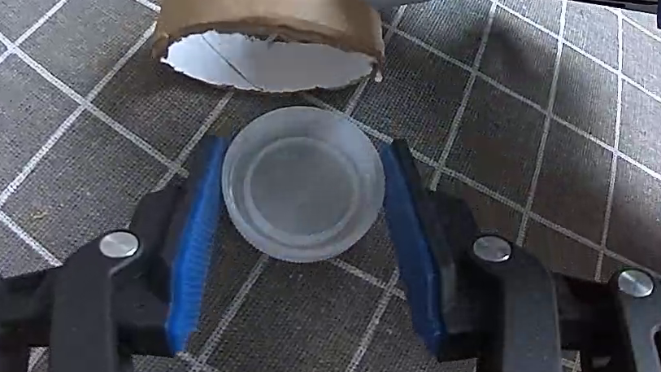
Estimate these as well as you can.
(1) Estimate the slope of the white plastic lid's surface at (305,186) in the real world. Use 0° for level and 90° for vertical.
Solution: 7°
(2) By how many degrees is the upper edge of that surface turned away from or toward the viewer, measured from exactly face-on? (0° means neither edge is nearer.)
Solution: 14° away
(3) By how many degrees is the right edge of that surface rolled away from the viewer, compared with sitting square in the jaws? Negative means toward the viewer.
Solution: 5
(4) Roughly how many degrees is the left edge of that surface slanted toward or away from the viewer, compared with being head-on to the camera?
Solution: 7° toward
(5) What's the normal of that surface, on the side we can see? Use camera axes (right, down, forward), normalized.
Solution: [0.16, -0.25, -0.95]
